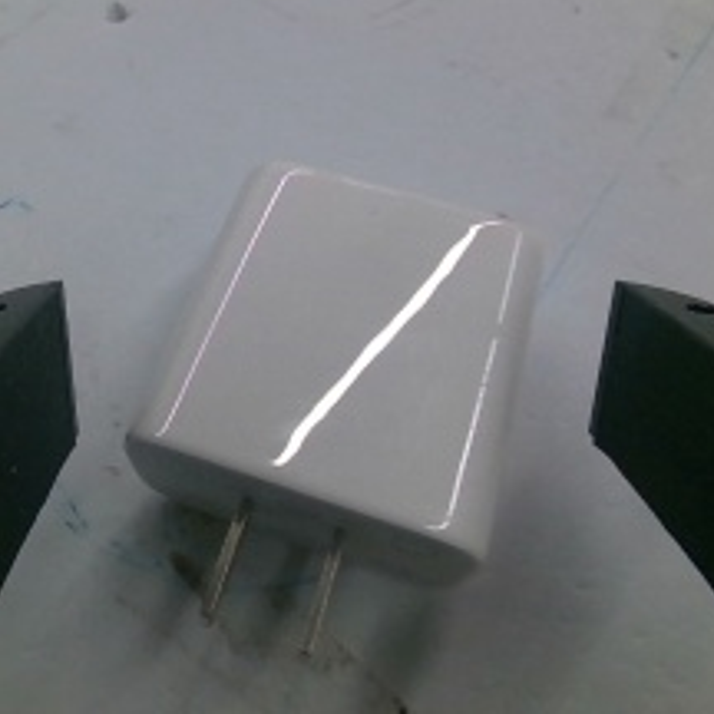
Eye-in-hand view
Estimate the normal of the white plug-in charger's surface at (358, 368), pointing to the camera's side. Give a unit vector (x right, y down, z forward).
(0.10, -0.44, -0.89)
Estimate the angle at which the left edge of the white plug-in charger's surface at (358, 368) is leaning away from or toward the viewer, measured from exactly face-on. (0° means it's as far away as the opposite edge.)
7° toward the viewer.
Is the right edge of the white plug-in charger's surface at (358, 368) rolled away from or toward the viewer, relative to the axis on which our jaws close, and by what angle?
0°.
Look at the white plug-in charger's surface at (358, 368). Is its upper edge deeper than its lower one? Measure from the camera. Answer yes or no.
Yes.
